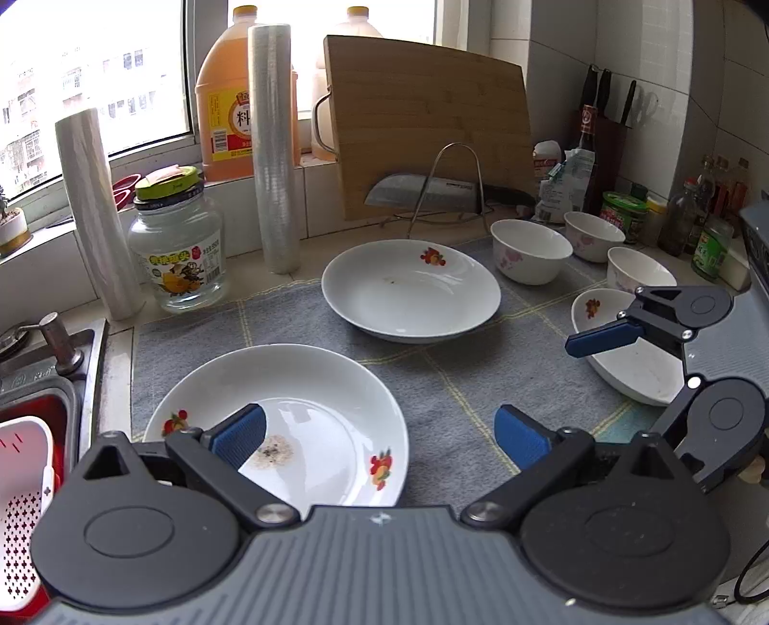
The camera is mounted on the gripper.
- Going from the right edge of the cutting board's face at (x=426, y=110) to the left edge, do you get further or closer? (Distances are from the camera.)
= closer
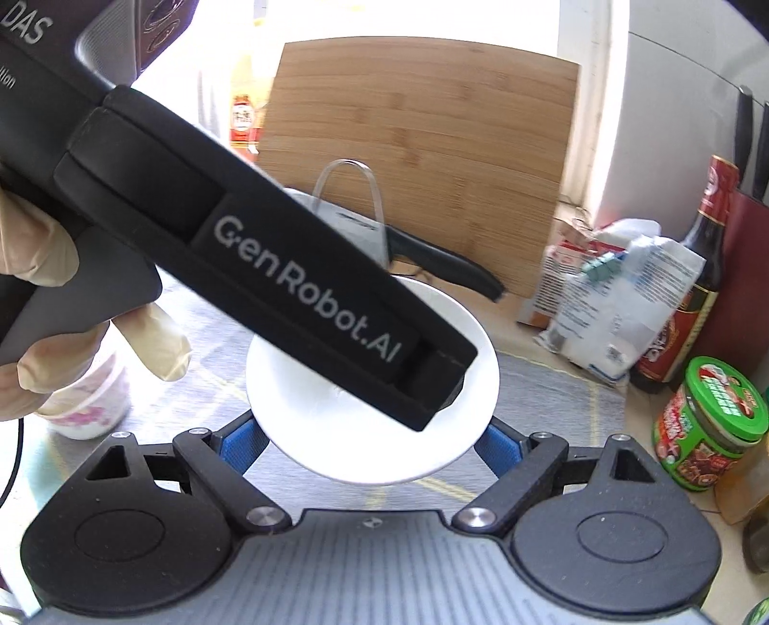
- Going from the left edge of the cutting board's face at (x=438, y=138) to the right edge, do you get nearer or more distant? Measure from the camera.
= nearer
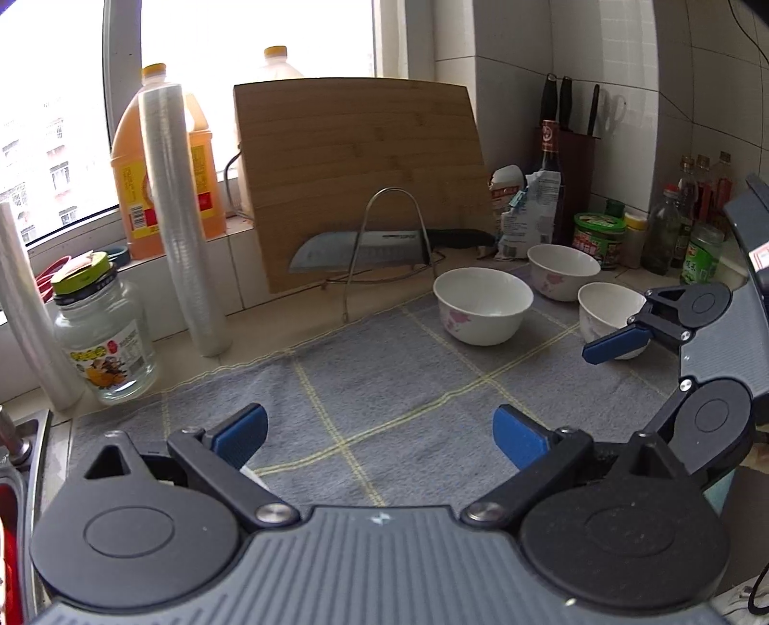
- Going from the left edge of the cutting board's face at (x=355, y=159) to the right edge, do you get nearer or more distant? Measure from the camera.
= more distant
